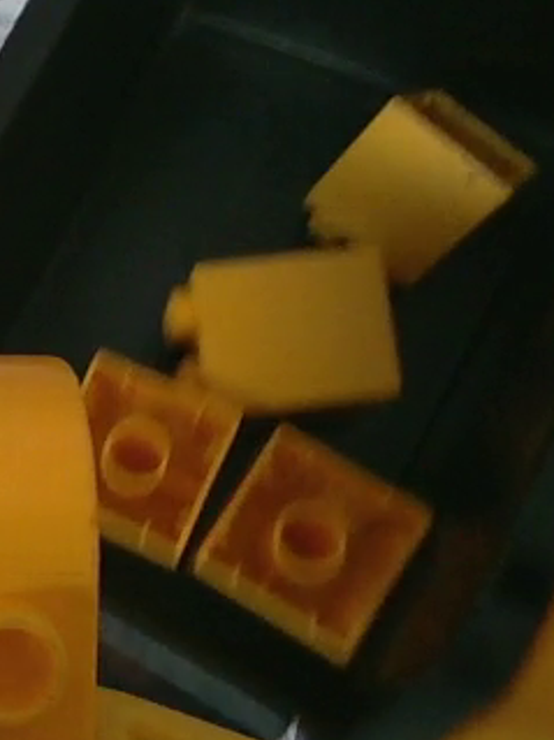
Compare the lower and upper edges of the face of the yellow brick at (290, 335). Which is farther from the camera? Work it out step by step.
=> Normal (right, down, forward): [0.16, -0.19, -0.97]
Result: upper
